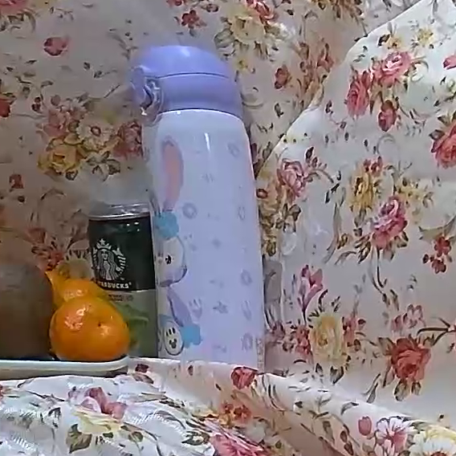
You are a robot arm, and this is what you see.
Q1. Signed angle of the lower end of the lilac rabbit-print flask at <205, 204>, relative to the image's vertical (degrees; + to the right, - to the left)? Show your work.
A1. Ends: lower <216, 367>; upper <176, 44>
Result: 7

